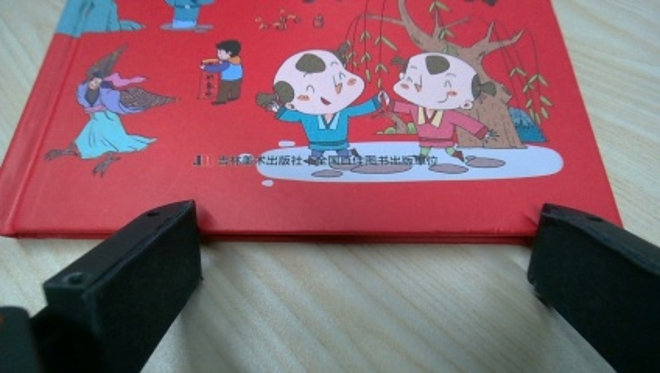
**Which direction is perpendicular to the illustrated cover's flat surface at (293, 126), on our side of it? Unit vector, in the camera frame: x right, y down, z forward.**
x=-0.02, y=-0.44, z=-0.90

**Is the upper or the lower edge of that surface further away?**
The upper edge.

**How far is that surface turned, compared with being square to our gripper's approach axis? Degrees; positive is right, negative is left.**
-3

